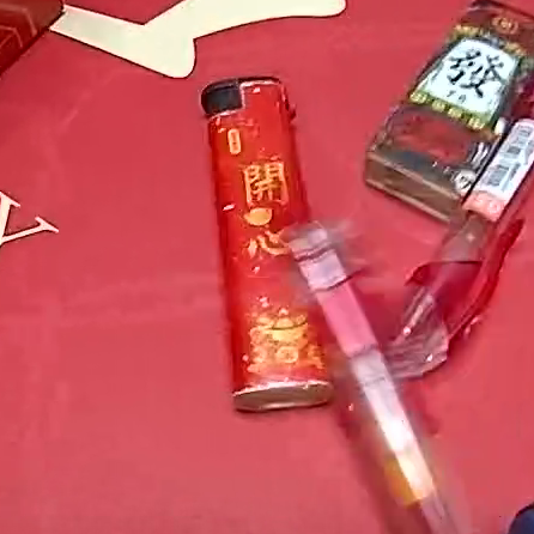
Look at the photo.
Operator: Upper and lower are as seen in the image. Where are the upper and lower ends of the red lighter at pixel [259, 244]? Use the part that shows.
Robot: [242, 76] and [273, 412]
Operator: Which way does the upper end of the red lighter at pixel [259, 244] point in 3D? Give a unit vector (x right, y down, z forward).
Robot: [-0.08, -0.88, 0.48]
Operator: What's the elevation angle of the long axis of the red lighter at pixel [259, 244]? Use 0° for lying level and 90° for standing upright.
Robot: 1 degree
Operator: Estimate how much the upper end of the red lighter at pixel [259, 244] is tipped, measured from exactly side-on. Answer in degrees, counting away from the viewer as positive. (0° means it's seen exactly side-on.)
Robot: 32
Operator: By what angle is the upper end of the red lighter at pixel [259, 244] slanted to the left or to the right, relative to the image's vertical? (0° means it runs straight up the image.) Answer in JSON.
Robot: {"direction": "left", "degrees": 5}
